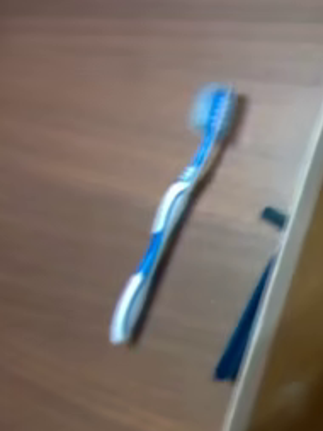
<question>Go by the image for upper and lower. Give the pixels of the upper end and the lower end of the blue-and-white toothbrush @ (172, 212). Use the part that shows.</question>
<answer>(230, 88) and (111, 342)</answer>
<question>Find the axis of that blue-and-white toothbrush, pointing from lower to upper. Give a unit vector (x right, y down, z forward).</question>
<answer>(0.40, -0.91, -0.07)</answer>
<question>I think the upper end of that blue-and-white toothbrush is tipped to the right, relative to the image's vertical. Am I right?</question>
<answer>yes</answer>
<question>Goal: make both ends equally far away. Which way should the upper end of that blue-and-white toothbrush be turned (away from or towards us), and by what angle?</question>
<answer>turn it 4 deg away from us</answer>
